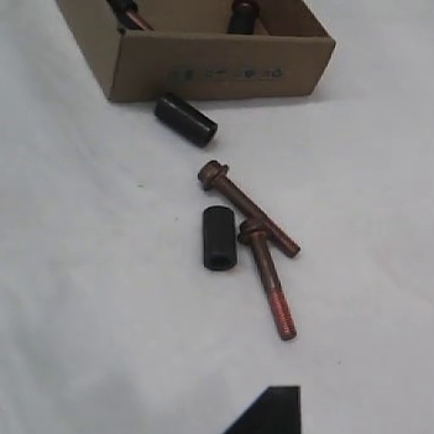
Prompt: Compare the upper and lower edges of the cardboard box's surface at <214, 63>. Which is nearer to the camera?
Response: upper

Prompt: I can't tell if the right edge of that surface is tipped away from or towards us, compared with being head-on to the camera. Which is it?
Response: away

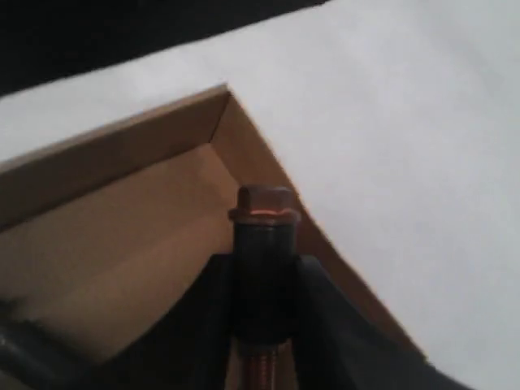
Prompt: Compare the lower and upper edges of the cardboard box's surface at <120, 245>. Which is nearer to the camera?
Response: lower

